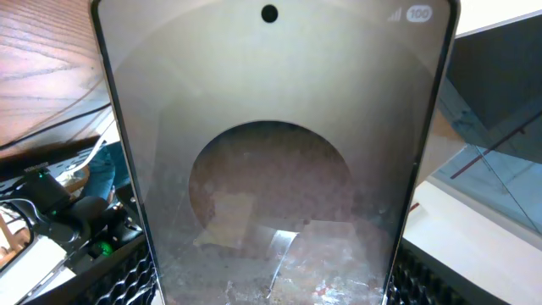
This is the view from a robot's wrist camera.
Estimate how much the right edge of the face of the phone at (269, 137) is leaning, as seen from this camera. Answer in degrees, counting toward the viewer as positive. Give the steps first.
Normal (right, down, forward): [-0.04, 0.39, -0.92]
Result: 3
